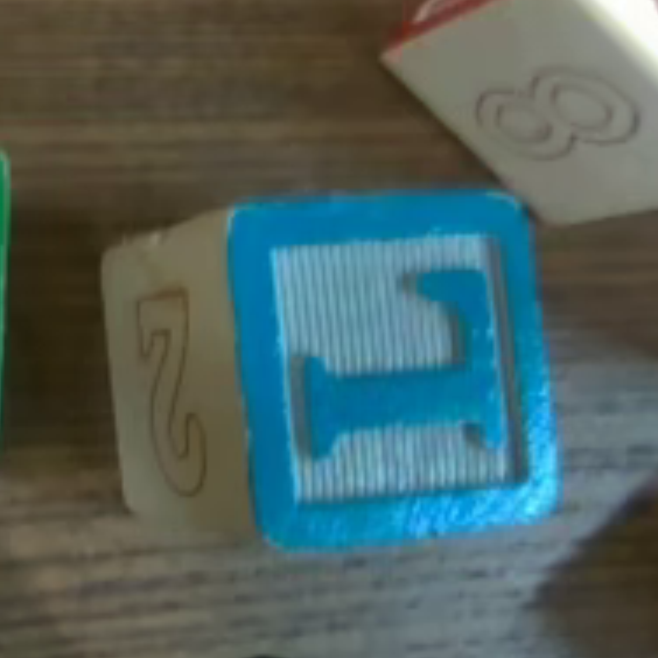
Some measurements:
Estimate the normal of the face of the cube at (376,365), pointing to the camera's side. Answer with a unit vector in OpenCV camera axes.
[0.49, -0.06, -0.87]
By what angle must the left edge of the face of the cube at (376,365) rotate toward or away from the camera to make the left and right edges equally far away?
turn it away from the camera by 32 degrees
